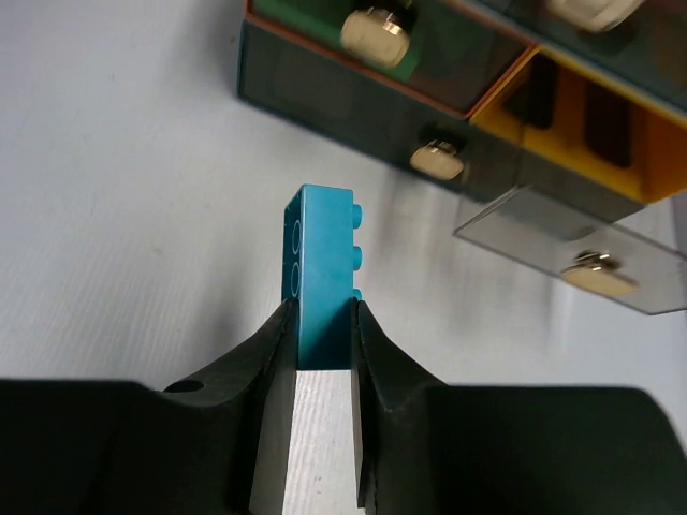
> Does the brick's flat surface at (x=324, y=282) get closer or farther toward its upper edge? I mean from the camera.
farther
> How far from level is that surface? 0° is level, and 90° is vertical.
6°
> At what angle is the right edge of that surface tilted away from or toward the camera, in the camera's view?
15° away from the camera
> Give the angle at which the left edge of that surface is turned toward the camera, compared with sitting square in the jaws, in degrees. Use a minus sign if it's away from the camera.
17
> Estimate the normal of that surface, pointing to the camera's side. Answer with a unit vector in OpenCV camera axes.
(0.29, -0.20, -0.93)
